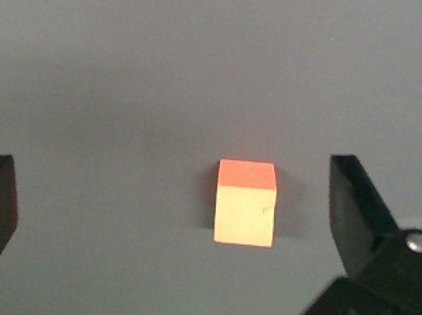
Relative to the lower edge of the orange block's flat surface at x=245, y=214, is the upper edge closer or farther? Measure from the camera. closer
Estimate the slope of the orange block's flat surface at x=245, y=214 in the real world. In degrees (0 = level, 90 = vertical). 1°
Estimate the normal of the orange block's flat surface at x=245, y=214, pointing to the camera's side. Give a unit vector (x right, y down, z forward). x=-0.05, y=0.41, z=-0.91
